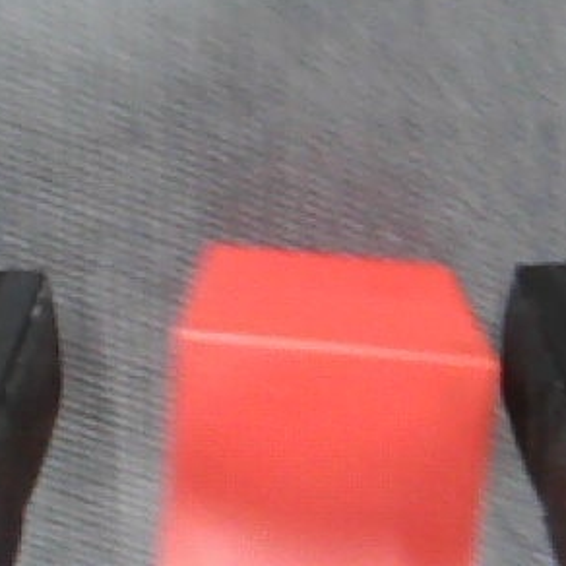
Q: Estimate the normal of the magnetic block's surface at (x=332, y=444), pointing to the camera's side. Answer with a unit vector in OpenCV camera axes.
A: (-0.08, 0.28, -0.96)
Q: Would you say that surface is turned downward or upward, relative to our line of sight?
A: Down.
